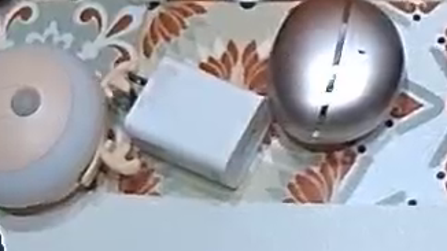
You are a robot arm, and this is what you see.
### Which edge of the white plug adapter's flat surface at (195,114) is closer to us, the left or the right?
Right.

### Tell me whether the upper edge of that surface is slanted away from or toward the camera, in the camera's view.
Away.

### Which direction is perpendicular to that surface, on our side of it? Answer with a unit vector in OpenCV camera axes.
(-0.20, -0.42, -0.88)

